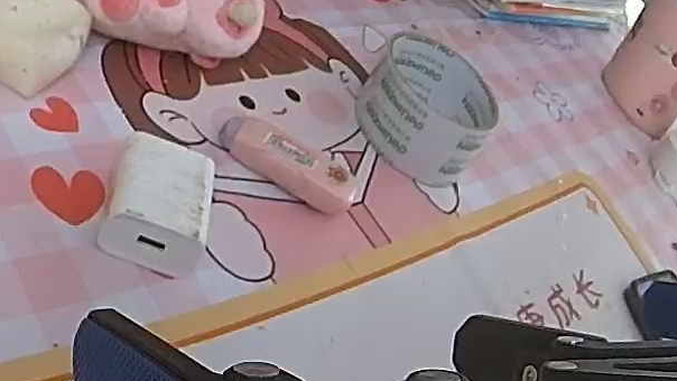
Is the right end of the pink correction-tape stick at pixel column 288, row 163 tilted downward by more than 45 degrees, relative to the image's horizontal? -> No.
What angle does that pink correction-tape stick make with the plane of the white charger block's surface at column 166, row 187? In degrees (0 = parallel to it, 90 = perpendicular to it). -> 4 degrees.
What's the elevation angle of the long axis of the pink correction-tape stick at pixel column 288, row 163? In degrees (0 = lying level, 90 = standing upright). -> 6 degrees.
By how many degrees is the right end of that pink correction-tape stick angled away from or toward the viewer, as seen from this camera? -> Toward by 4 degrees.
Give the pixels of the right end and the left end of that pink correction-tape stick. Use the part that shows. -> column 353, row 203 and column 222, row 124
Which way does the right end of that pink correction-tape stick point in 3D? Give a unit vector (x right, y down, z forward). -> (0.86, 0.50, 0.00)
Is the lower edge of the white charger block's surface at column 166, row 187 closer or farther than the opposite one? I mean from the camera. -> Closer.
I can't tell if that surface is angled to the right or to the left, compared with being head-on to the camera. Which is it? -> Right.
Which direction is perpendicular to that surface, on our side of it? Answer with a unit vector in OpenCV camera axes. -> (0.46, -0.65, -0.61)
